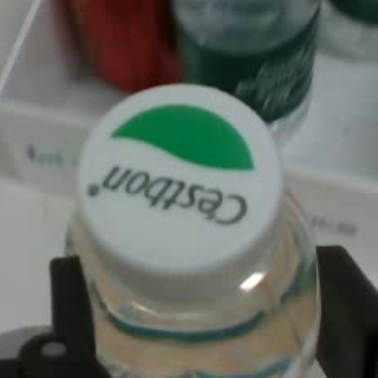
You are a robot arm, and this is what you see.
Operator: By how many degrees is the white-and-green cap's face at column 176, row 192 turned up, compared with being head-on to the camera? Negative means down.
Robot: 28
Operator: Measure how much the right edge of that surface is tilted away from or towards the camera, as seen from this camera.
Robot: 6° towards
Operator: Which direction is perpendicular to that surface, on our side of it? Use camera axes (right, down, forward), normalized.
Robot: [-0.08, -0.46, -0.88]
